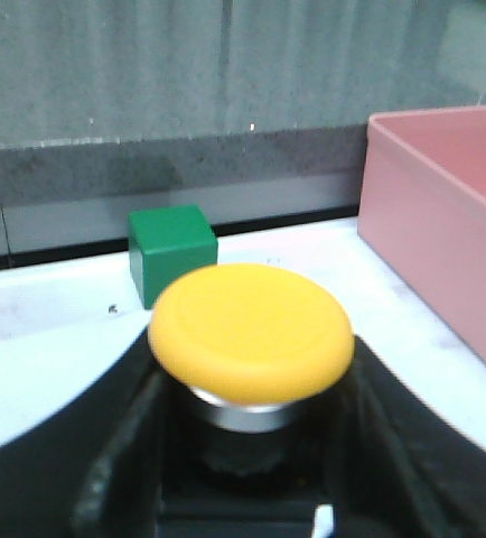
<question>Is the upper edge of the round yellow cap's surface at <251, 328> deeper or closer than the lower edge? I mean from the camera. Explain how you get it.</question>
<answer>Normal (right, down, forward): [0.07, -0.83, -0.55]
Result: Deeper.</answer>
